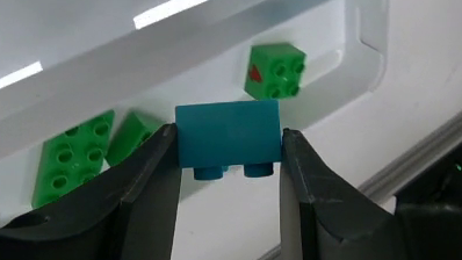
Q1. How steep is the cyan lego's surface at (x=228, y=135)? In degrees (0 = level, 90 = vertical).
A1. 48°

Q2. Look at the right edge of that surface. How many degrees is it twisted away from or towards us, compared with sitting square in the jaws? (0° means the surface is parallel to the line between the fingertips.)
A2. Towards us by 3°

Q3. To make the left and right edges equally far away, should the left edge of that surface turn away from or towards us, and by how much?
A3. Turn it towards us by 5°

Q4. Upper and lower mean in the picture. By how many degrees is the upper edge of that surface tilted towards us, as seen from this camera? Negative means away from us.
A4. 6

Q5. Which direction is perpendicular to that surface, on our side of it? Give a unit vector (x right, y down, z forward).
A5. [-0.09, 0.09, -0.99]

